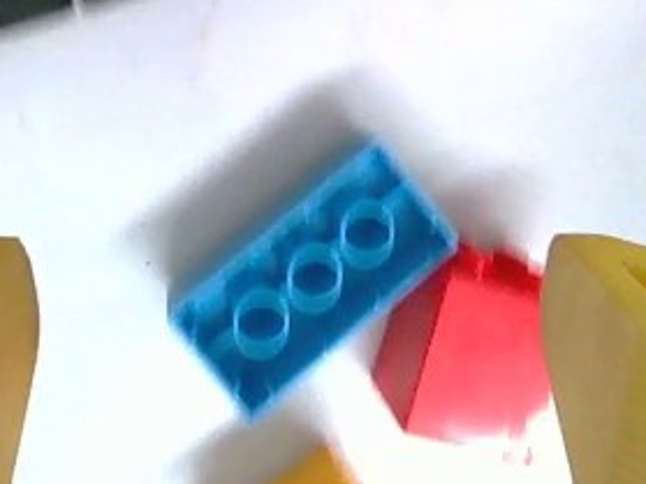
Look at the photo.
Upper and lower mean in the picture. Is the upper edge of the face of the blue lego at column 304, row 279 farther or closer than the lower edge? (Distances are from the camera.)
Closer
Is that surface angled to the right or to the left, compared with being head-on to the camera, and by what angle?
Right by 6°
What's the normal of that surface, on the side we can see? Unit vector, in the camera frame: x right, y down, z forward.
(0.12, 0.16, -0.98)
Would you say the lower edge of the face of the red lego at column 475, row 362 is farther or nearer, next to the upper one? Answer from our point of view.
Farther
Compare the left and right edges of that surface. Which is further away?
Right
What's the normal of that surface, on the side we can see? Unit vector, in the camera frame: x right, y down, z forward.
(0.19, 0.25, -0.95)
